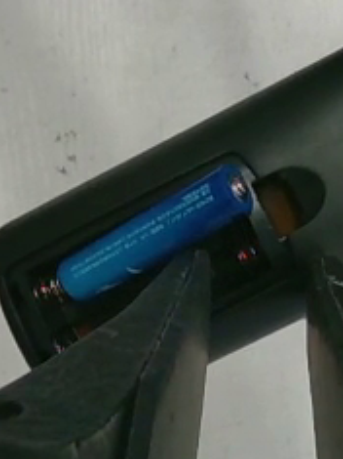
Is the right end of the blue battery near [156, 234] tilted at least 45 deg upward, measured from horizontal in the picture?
nope

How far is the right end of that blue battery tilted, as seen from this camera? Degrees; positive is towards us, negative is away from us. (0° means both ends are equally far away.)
17

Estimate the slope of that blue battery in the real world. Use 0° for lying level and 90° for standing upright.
30 deg

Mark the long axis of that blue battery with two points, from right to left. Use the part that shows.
[247, 182] and [62, 288]

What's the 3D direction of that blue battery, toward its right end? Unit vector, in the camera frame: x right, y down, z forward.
[0.84, -0.48, -0.26]

